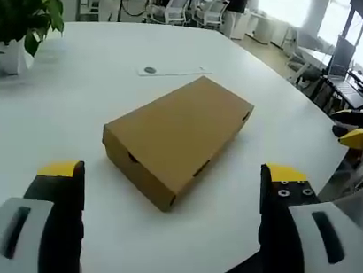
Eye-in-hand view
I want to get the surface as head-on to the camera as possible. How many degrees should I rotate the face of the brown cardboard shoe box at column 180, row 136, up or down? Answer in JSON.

{"turn": "down", "degrees": 41}

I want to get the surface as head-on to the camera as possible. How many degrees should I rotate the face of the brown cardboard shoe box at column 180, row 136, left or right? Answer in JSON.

{"turn": "left", "degrees": 17}

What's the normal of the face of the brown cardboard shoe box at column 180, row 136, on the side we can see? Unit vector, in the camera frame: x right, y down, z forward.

[0.22, -0.64, -0.73]

